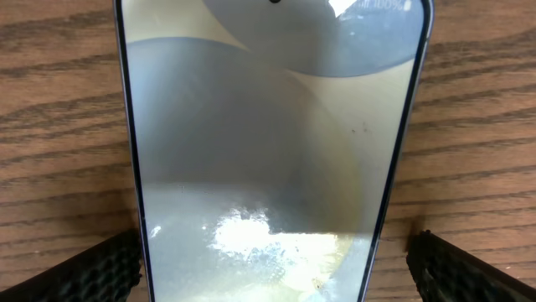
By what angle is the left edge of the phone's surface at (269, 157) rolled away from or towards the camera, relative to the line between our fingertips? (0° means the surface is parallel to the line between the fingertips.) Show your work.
Normal (right, down, forward): (0.04, 0.32, -0.95)
Line between the fingertips: (1.00, 0.01, 0.00)
Result: towards the camera by 2°

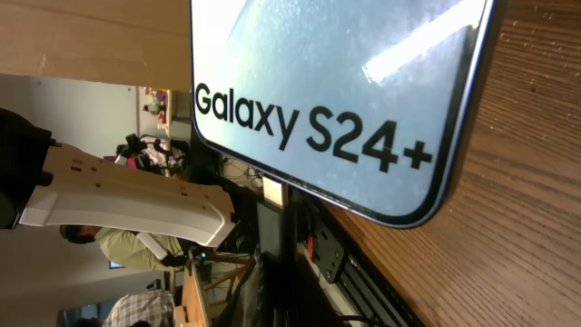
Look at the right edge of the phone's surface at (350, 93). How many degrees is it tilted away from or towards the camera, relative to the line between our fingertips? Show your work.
Normal (right, down, forward): (-0.63, 0.12, -0.77)
Line between the fingertips: (1.00, 0.01, 0.00)
Result: towards the camera by 39°

